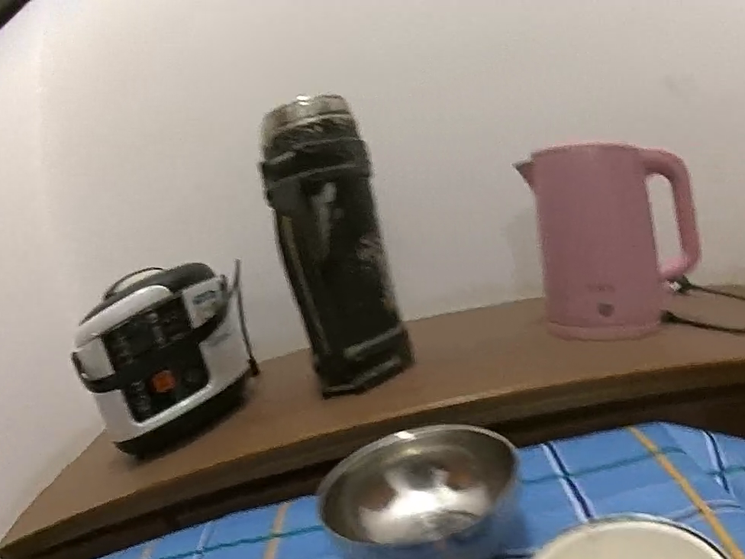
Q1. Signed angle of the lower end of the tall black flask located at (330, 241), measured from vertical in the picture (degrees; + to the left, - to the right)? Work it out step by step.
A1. Ends: lower (371, 388); upper (296, 97)
Result: -14

